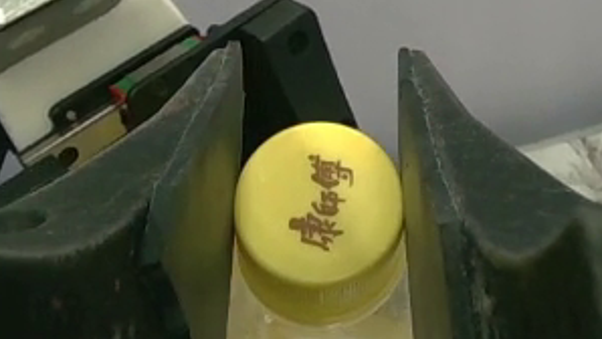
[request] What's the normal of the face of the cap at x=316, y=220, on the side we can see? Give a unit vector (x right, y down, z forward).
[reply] [-0.06, -0.40, -0.91]
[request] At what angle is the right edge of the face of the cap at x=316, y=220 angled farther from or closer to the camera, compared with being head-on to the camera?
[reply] Closer by 2°
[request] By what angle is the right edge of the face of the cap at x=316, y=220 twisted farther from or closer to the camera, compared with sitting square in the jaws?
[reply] Farther by 1°
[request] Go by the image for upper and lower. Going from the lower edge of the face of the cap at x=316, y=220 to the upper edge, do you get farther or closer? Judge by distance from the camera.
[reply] Farther
